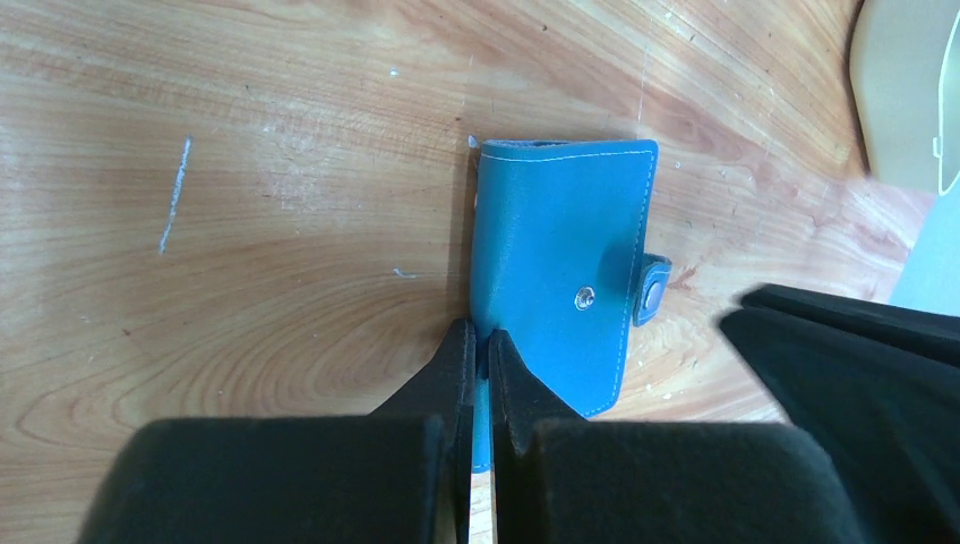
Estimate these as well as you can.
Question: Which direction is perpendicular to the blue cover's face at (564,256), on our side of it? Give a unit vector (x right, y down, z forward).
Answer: x=0.60, y=0.33, z=-0.73

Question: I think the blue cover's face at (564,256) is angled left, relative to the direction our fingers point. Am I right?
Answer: no

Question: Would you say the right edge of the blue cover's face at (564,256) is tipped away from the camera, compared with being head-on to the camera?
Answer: yes

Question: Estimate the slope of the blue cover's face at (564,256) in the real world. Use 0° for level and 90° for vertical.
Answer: 1°

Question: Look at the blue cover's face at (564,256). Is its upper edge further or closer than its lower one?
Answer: closer

